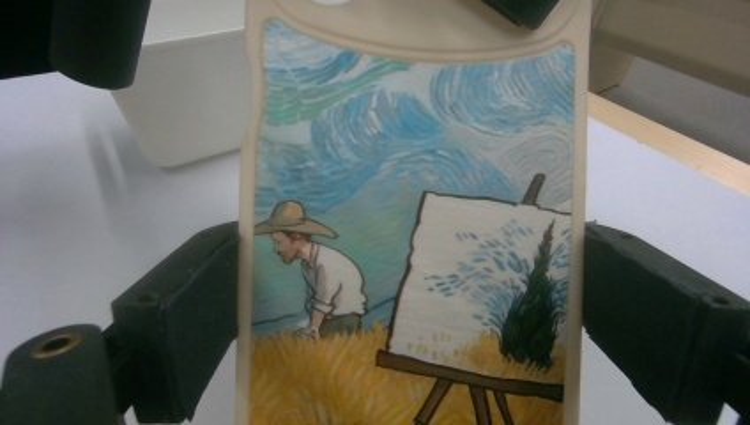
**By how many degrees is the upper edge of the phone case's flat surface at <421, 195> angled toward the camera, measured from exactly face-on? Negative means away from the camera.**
-4

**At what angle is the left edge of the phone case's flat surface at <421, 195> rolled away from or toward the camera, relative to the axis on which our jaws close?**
0 degrees

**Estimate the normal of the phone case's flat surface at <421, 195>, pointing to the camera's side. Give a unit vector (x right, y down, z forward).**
[0.01, -0.03, -1.00]

